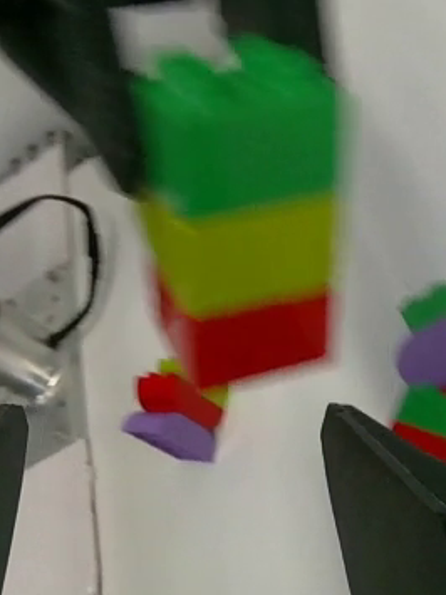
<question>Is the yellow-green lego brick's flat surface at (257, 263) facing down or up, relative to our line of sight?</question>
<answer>Down.</answer>
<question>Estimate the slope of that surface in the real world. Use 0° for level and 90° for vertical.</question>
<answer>79 degrees.</answer>
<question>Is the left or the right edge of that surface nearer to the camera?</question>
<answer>The left edge.</answer>
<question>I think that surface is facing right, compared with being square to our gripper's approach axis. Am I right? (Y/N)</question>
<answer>Y</answer>
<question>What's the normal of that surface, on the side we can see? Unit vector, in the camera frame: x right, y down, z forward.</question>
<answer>[0.28, 0.50, -0.82]</answer>
